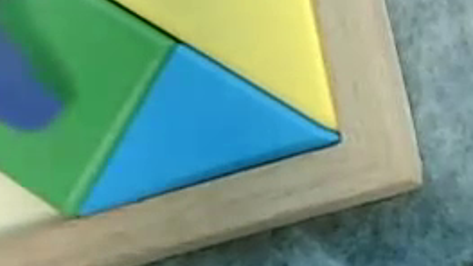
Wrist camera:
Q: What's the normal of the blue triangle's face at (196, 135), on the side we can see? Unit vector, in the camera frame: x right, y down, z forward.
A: x=-0.48, y=-0.11, z=-0.87
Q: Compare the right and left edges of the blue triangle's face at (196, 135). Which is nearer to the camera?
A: Right
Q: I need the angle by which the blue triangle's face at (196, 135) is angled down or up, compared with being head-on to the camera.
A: 7° up
